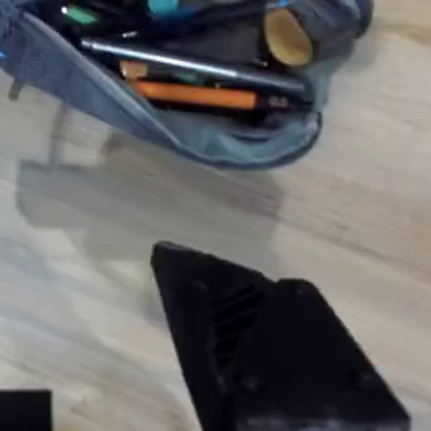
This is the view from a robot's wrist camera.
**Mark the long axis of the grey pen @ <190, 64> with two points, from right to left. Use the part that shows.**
<309, 89> and <81, 41>

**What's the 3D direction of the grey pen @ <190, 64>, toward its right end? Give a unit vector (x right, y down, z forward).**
[0.92, 0.21, 0.32]

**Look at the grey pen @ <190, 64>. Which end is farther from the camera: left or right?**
Right

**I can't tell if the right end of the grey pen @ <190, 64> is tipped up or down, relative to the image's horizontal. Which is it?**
Down

